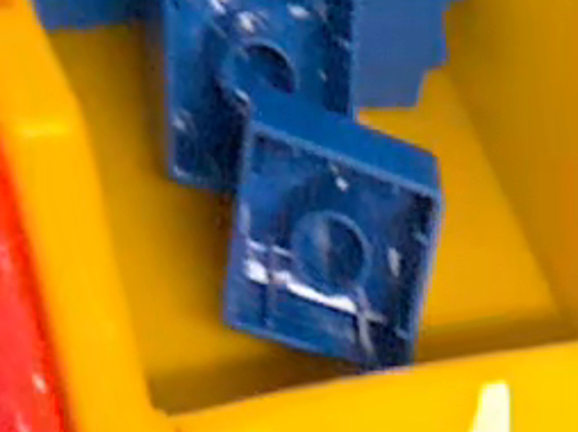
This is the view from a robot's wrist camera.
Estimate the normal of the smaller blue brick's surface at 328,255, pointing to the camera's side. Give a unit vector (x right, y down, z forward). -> (0.01, 0.00, -1.00)
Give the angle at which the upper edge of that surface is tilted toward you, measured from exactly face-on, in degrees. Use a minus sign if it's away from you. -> 1
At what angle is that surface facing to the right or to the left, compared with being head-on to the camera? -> to the right by 2 degrees
